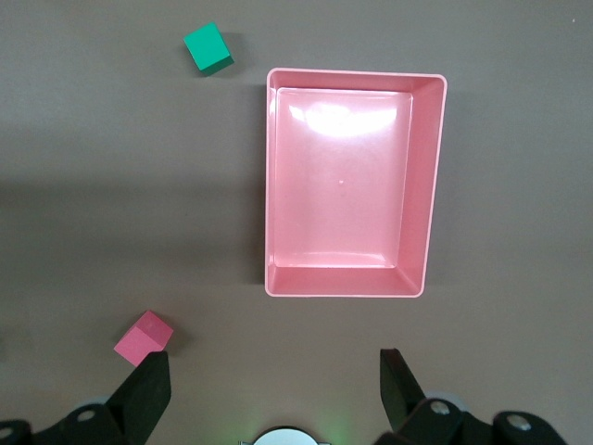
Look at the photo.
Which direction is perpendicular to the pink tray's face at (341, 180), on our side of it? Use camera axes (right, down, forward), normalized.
x=0.02, y=0.24, z=-0.97
